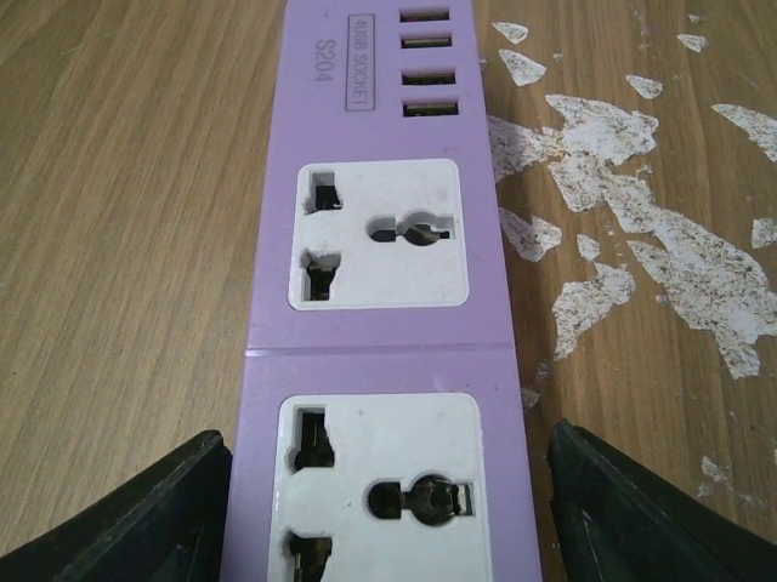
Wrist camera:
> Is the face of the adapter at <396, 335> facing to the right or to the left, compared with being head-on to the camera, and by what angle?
To the left by 2 deg.
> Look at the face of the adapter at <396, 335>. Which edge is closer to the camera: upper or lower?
The lower edge.
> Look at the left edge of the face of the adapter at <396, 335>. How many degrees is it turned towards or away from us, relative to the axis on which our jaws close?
Away from us by 2 deg.
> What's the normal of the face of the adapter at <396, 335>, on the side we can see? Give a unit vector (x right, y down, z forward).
(-0.05, -0.40, -0.91)
